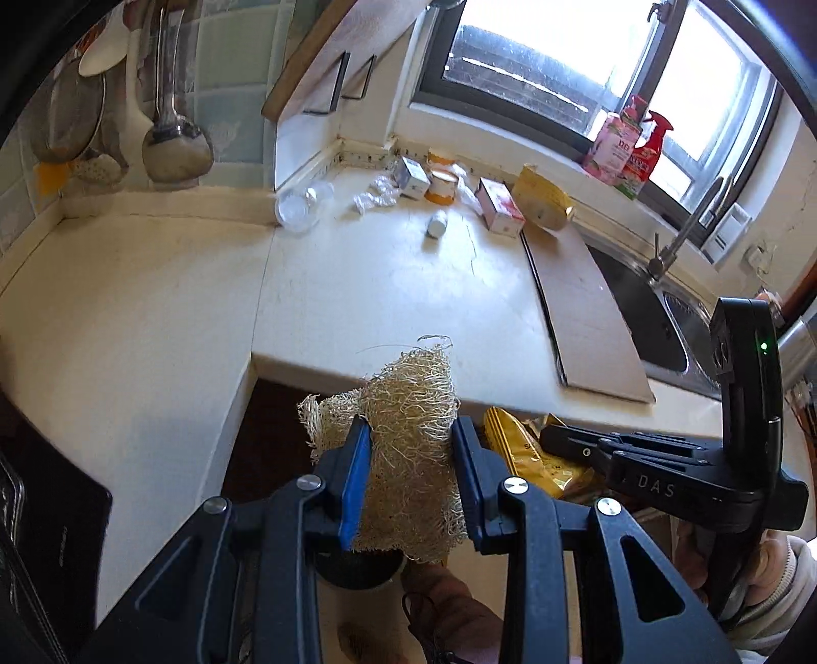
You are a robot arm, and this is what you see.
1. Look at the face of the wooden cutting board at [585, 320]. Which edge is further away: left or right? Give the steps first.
Normal (right, down, forward): (0.23, -0.63, -0.74)
Result: Right
